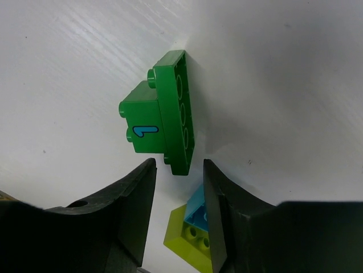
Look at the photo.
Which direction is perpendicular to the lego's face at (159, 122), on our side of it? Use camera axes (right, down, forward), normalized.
(-0.22, 0.53, -0.82)
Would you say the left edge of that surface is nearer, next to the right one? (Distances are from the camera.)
no
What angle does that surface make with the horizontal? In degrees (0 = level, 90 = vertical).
3°
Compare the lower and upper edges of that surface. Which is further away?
lower
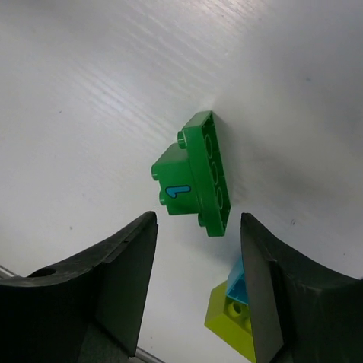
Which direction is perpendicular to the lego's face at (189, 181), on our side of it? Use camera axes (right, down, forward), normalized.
(-0.31, 0.41, -0.86)
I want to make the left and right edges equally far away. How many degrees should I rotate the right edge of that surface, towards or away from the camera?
turn it 18° away from the camera
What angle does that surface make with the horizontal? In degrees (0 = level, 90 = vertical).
4°
